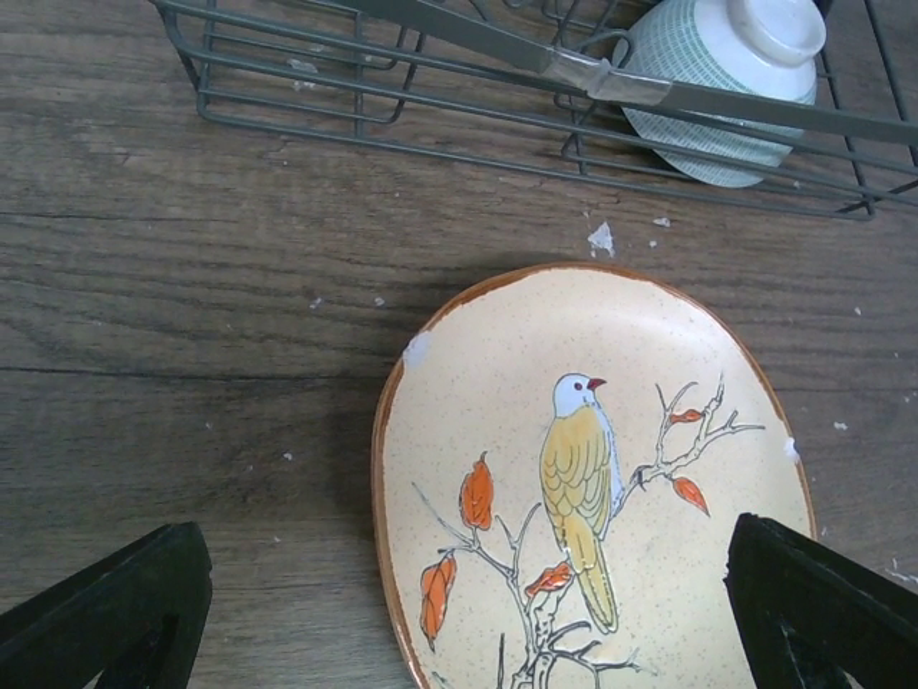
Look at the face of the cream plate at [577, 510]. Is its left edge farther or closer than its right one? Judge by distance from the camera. Closer
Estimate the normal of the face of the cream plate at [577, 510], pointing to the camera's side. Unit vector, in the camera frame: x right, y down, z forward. (0.31, -0.27, -0.91)
